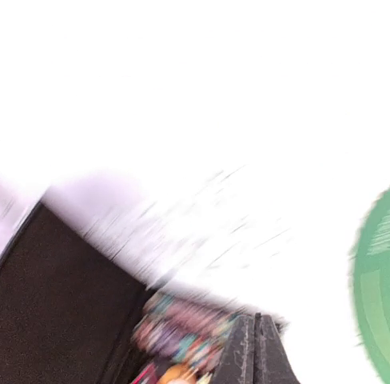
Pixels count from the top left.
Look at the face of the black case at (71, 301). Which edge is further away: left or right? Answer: the right edge
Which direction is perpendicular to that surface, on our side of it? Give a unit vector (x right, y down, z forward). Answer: (0.73, -0.03, -0.68)
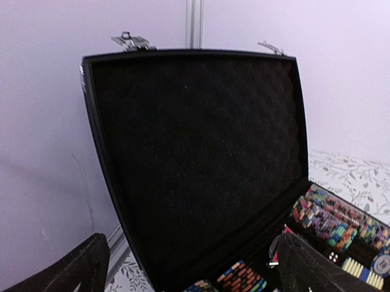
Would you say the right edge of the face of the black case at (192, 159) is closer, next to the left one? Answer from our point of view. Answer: no
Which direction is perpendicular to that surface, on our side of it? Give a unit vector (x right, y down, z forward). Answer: (0.60, 0.09, -0.79)
